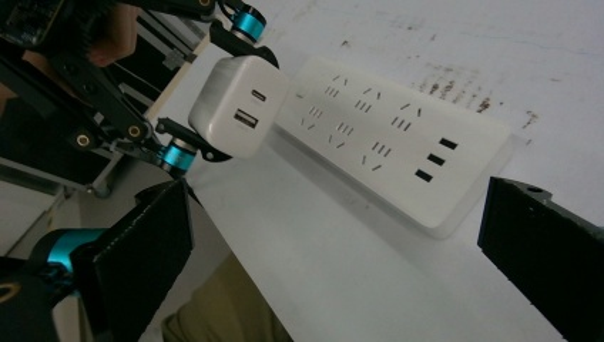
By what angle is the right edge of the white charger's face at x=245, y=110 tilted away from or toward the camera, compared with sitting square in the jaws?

away by 26 deg

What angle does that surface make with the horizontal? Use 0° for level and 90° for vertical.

73 deg

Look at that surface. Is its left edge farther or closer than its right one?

closer

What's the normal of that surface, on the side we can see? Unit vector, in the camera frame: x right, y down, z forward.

[0.45, 0.26, -0.85]

